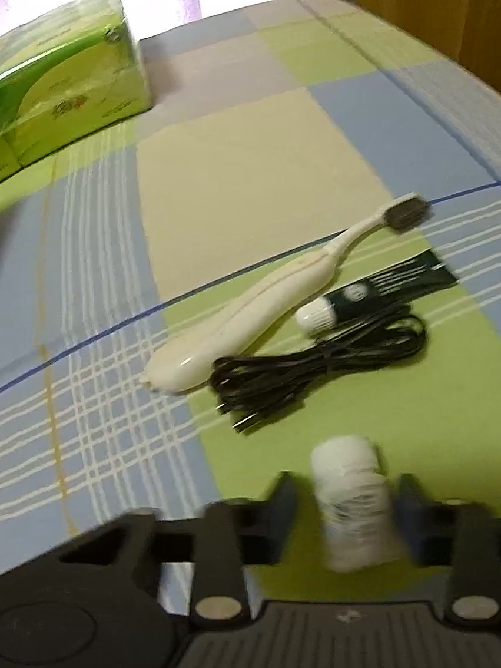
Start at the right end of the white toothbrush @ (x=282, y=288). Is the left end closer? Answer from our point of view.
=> Yes
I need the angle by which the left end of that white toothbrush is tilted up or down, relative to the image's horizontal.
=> Down by 36°
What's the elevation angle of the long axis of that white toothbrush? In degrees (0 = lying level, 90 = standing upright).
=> 2°
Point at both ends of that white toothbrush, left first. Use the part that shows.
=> (x=149, y=391) and (x=423, y=195)
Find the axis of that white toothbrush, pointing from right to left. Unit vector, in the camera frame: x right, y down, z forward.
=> x=-0.78, y=0.59, z=-0.21
